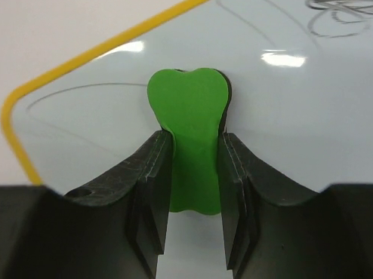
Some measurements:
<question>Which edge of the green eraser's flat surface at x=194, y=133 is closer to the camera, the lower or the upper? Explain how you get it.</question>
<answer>Normal (right, down, forward): [-0.14, 0.27, -0.95]
Result: upper</answer>
